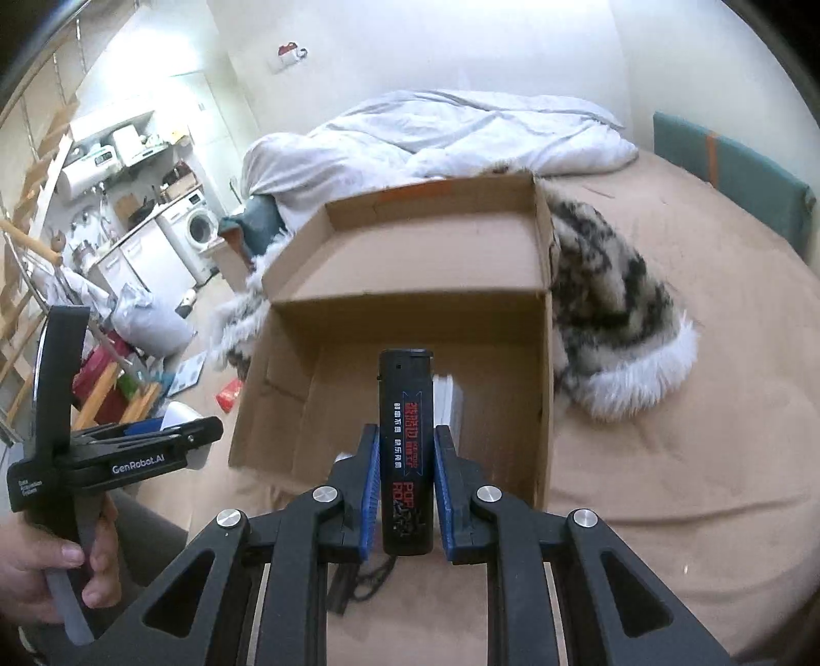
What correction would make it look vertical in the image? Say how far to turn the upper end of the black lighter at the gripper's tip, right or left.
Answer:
0 degrees
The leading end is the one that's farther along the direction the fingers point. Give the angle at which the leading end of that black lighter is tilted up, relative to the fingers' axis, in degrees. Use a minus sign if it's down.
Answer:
64
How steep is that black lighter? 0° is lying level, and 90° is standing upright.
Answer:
32 degrees
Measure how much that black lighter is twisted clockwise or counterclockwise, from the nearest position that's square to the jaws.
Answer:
0 degrees
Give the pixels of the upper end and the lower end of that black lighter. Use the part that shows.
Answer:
<406, 349> and <406, 556>
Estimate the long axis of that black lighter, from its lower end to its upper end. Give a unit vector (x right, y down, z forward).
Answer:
x=0.00, y=-0.96, z=0.27
